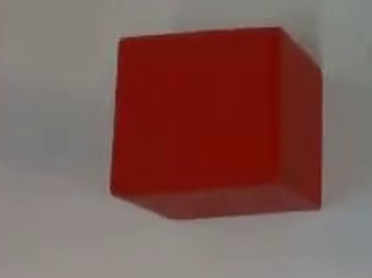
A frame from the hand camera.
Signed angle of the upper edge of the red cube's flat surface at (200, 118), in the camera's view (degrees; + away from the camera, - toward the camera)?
17
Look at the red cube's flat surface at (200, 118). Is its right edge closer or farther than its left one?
closer
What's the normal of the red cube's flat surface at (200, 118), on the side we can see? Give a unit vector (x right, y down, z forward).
x=-0.33, y=-0.26, z=-0.91
